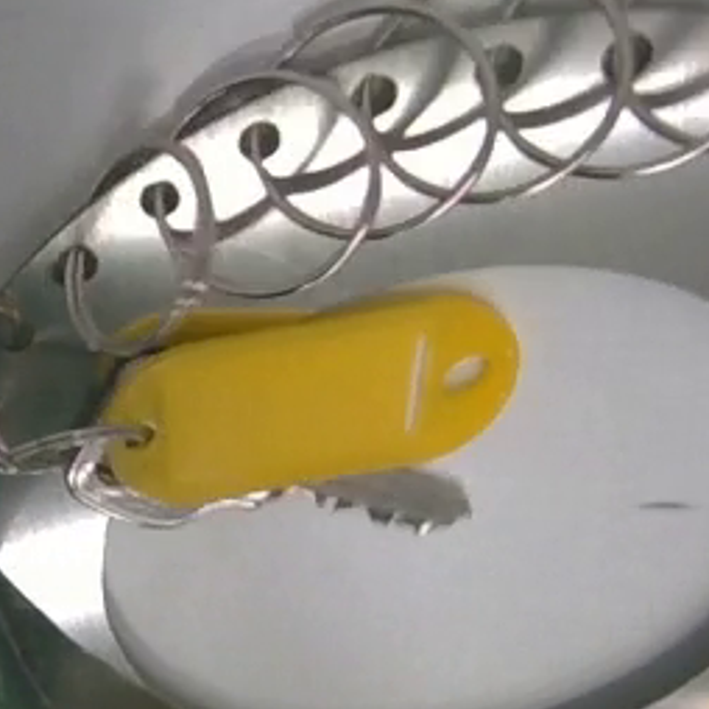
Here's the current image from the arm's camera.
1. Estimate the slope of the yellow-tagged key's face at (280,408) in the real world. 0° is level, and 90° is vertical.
12°.
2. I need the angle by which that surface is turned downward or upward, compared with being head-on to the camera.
Downward by 24°.
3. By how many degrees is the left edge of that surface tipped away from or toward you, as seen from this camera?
Toward me by 10°.
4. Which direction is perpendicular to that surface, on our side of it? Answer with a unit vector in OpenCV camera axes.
[0.22, 0.36, -0.91]
